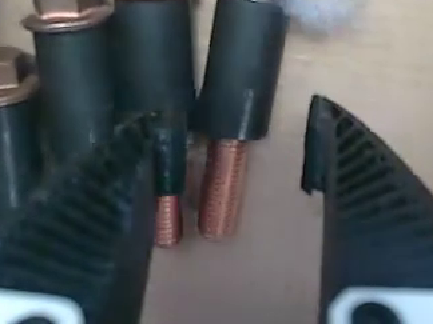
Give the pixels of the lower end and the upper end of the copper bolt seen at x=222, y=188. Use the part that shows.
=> x=215, y=239 and x=229, y=139
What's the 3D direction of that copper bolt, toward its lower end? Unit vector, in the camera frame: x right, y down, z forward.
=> [-0.12, 0.86, 0.50]
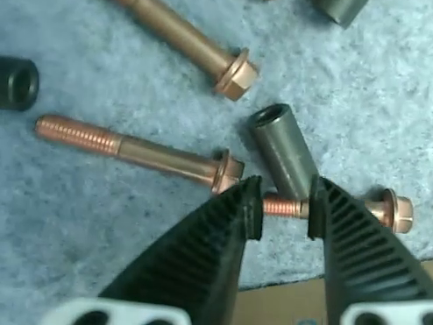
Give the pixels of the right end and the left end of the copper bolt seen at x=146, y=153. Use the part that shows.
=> x=239, y=180 and x=37, y=121
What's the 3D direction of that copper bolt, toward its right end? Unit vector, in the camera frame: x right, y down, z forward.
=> [0.95, 0.30, -0.02]
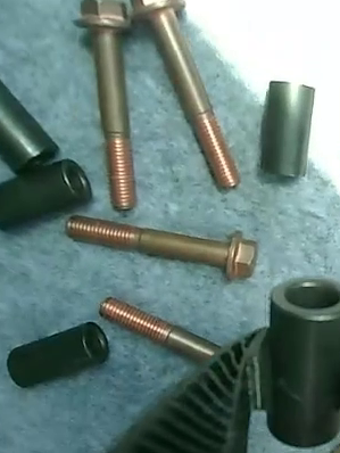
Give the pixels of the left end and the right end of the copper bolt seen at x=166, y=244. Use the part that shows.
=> x=66, y=225 and x=255, y=261
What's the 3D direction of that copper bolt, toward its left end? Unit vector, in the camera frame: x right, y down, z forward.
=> [-0.94, -0.18, 0.31]
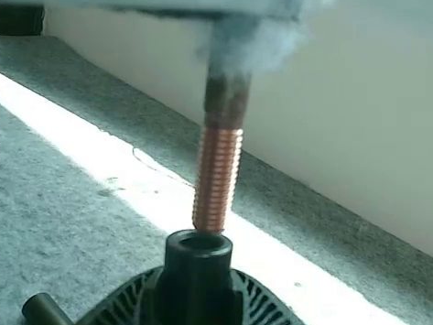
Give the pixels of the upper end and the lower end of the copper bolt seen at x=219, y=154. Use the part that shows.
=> x=230, y=74 and x=209, y=231
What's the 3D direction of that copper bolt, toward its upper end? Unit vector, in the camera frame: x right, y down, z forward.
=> [0.12, -0.90, -0.42]
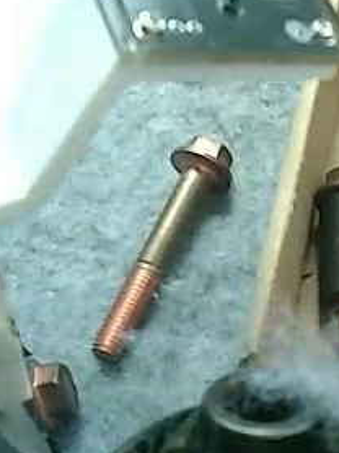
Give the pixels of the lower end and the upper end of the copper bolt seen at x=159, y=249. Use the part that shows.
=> x=101, y=359 and x=216, y=140
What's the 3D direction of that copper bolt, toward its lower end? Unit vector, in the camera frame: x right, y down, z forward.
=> [-0.43, 0.82, -0.39]
